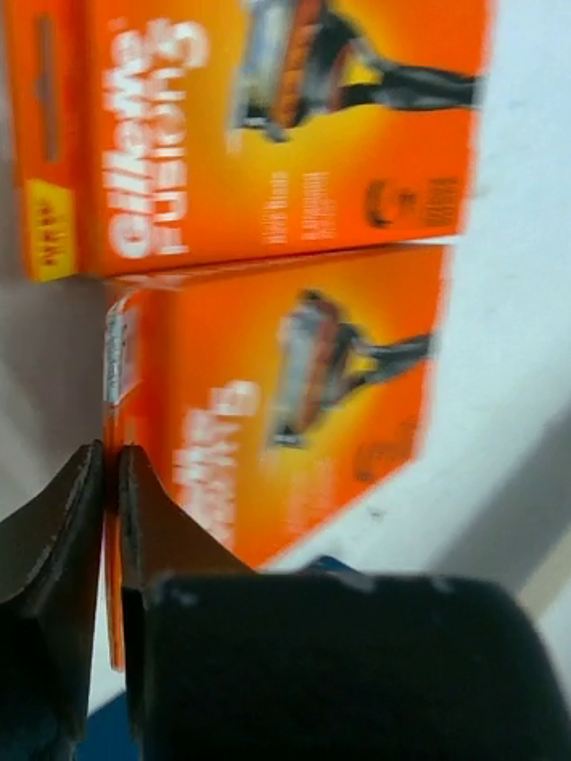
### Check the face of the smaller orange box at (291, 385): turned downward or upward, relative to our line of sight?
Down.

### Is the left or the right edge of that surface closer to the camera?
Left.

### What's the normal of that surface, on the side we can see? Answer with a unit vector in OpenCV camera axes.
(0.78, 0.18, -0.60)

